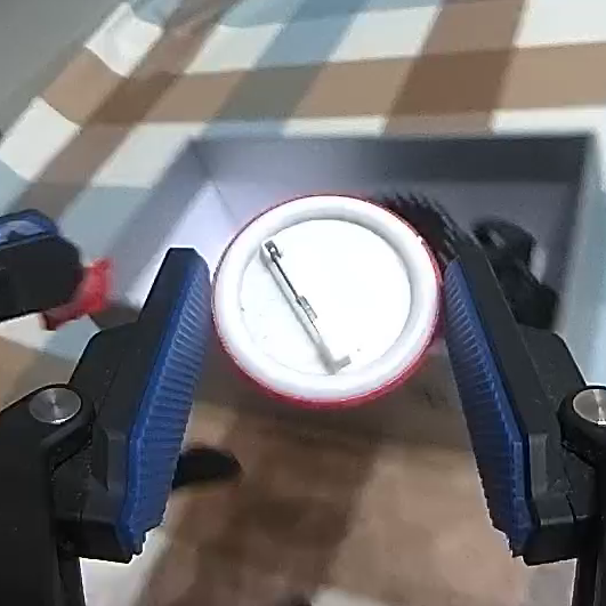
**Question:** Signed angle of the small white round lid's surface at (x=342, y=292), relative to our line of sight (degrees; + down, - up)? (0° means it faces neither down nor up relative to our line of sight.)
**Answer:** -17

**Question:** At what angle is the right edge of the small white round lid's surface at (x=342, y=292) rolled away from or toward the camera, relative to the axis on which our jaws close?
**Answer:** 0°.

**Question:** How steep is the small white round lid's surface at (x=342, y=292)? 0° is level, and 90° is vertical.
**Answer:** 30°.

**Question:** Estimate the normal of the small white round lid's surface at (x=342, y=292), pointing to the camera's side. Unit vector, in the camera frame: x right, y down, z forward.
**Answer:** (-0.02, -0.29, -0.96)

